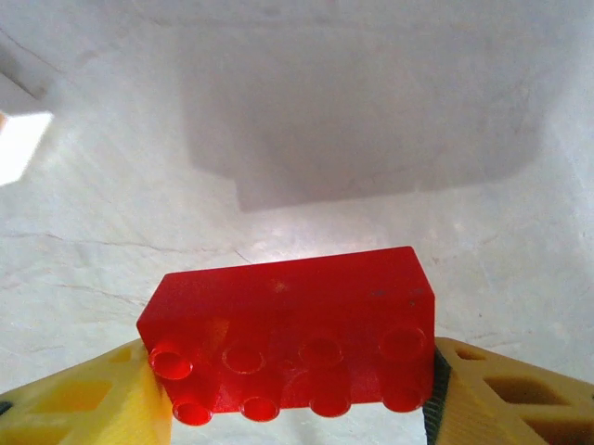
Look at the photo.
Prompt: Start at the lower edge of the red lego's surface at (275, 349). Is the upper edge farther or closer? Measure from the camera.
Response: Closer

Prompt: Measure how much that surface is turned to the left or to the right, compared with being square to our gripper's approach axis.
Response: 1 degree to the left

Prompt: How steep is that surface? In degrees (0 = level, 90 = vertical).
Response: 2 degrees

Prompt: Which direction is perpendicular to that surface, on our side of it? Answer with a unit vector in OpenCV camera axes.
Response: x=-0.02, y=0.35, z=-0.93

